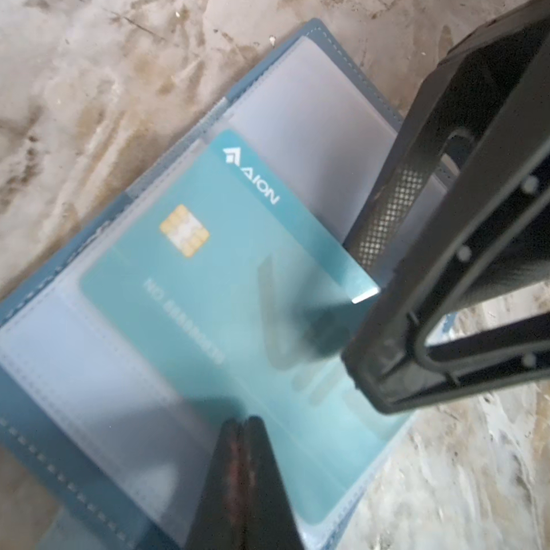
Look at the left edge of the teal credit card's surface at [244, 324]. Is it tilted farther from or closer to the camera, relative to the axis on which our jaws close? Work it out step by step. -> Normal (right, down, forward): (0.32, -0.08, -0.94)
Line between the fingertips: (1.00, -0.01, 0.10)
Result: closer
